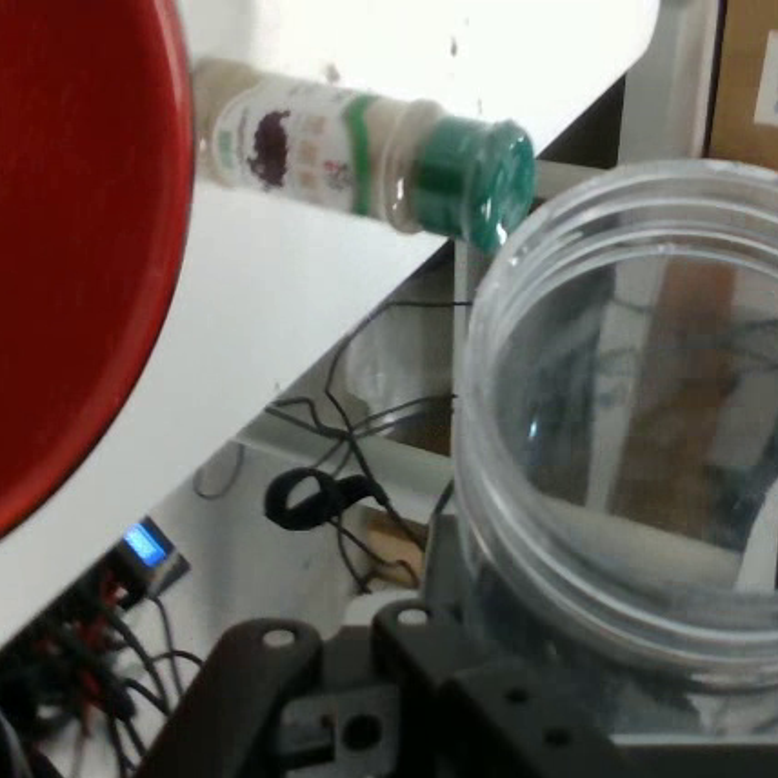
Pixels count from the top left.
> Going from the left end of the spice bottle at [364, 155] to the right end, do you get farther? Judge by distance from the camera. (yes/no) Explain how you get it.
Ends: right [532, 198]; left [188, 108]
Axis, left to right (right, down, forward): x=0.87, y=0.29, z=-0.40
Result: No.
